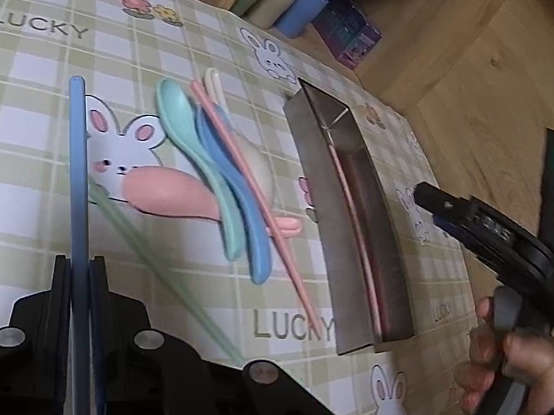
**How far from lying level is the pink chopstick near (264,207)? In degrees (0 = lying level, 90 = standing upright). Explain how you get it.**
Ends: lower (320,339); upper (193,81)
Axis, upper to lower (right, down, forward): x=0.46, y=0.88, z=0.09
Up: x=0.66, y=-0.47, z=-0.59
Result: 9°

